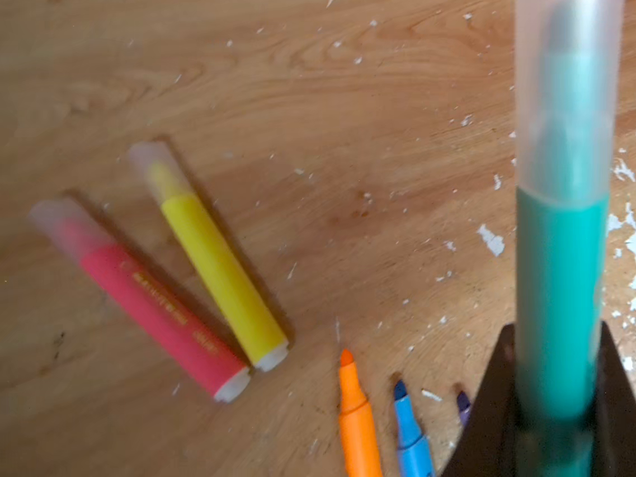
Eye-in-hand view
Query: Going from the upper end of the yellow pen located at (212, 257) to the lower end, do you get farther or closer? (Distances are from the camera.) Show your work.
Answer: Ends: lower (276, 365); upper (143, 141)
Axis, upper to lower (right, down, forward): (0.53, 0.80, -0.29)
Result: closer
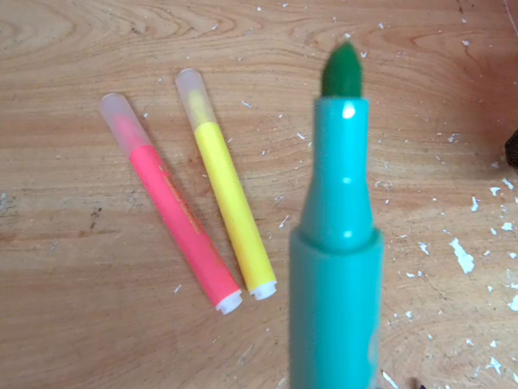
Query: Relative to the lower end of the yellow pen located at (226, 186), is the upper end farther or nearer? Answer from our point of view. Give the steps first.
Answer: Ends: upper (183, 69); lower (267, 297)
Axis, lower to upper (right, down, forward): (-0.36, -0.88, 0.29)
Result: farther
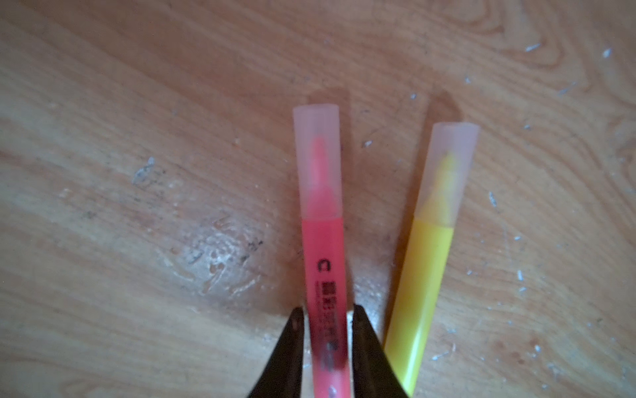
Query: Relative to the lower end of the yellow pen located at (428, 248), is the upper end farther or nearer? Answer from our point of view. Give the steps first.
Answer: Ends: upper (457, 122); lower (395, 387)
Axis, lower to upper (right, down, forward): (0.18, -0.97, -0.15)
Result: nearer
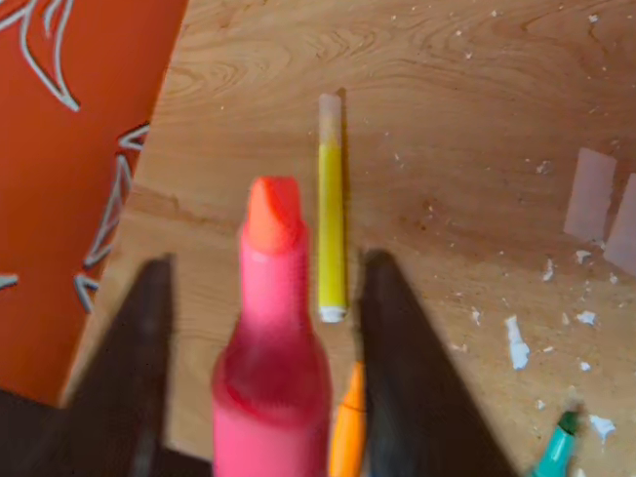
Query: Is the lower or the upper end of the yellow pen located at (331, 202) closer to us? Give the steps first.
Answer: Ends: upper (330, 94); lower (333, 323)
Axis, lower to upper (right, down, forward): (0.01, -0.95, 0.32)
Result: lower
